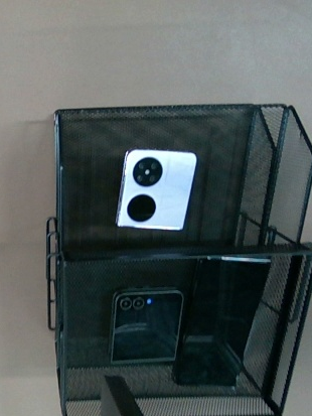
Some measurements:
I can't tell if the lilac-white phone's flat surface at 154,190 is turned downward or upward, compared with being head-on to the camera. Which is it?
downward
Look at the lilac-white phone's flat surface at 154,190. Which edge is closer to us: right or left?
the left edge
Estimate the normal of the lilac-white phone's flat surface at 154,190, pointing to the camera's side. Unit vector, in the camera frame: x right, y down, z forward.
(0.33, 0.28, -0.90)
